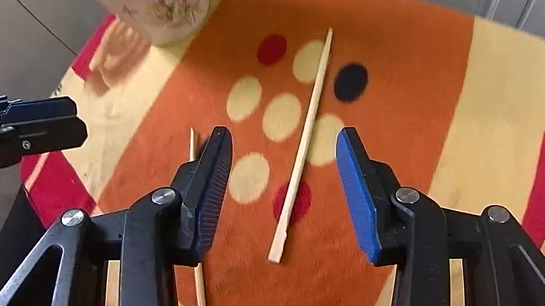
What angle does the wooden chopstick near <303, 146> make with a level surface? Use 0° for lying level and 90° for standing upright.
0 degrees
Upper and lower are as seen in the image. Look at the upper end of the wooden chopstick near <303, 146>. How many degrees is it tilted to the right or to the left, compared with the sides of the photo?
to the right by 14 degrees
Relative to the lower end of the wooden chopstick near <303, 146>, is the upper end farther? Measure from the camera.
yep
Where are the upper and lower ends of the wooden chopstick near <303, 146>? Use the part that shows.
<330, 28> and <272, 262>
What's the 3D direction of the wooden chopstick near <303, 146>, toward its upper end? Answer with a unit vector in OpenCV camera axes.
x=0.26, y=-0.94, z=0.20
